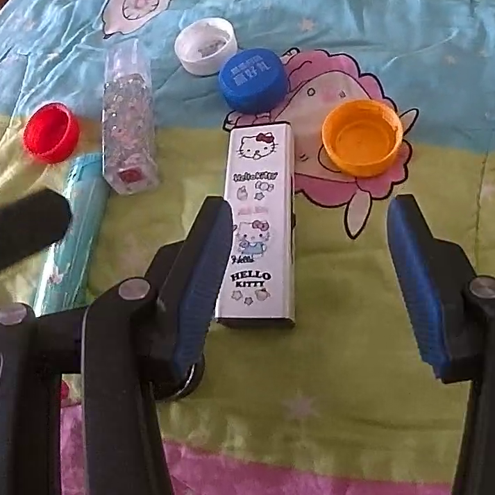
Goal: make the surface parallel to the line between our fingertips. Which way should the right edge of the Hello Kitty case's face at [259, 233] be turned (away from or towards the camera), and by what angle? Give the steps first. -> Normal (right, down, forward): [-0.28, -0.34, -0.90]
Line between the fingertips: [0.99, 0.03, -0.15]
Result: turn it 9° away from the camera
